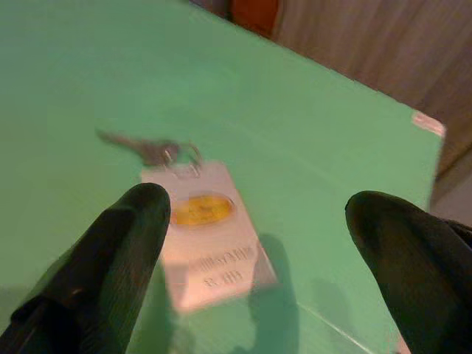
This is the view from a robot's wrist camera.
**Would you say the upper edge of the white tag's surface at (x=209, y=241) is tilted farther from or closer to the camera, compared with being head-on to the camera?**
Farther.

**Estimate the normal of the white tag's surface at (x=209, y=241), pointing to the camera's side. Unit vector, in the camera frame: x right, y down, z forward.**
[0.15, -0.64, -0.76]

